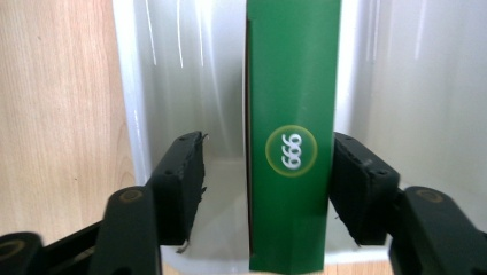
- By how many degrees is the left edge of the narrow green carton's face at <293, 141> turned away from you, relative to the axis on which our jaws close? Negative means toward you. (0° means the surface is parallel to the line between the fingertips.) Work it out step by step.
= Normal (right, down, forward): x=-0.01, y=0.20, z=-0.98
Line between the fingertips: x=1.00, y=0.01, z=0.01
Result: 1
